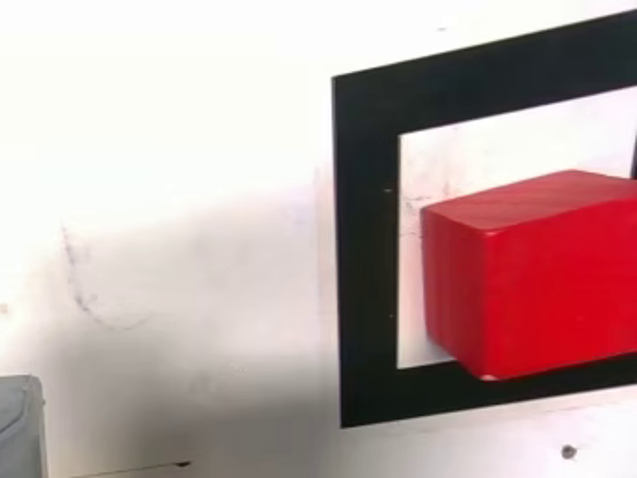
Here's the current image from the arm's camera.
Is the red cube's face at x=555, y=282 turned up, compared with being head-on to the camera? no
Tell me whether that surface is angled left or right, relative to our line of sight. right
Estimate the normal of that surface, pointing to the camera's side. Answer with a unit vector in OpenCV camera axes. [0.23, 0.18, -0.95]
